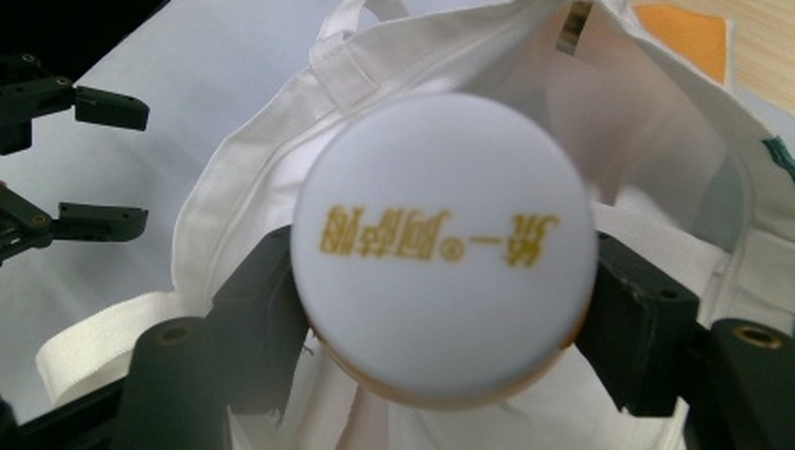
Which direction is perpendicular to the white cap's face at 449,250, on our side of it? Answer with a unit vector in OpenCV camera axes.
[-0.06, -0.22, -0.97]
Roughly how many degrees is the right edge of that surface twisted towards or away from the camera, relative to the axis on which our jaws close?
4° towards
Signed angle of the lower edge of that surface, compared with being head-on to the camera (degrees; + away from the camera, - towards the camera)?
-9
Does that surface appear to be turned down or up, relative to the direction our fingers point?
up
